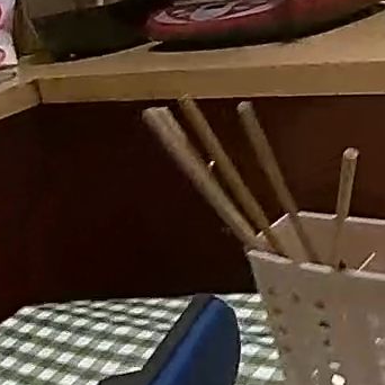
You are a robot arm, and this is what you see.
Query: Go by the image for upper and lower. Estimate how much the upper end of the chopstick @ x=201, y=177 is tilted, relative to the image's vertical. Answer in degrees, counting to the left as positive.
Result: 36
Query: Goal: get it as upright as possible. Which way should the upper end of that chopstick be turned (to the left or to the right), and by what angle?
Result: Turn it right by 24°
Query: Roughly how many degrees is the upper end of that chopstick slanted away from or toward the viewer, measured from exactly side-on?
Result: Toward by 17°
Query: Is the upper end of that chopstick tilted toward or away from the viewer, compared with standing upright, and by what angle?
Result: 0°
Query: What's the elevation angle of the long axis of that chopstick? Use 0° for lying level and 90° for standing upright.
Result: 66°
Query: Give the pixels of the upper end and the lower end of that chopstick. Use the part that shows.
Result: x=150, y=105 and x=254, y=246
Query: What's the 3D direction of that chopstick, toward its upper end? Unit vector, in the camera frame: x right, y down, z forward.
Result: x=-0.59, y=-0.75, z=-0.29
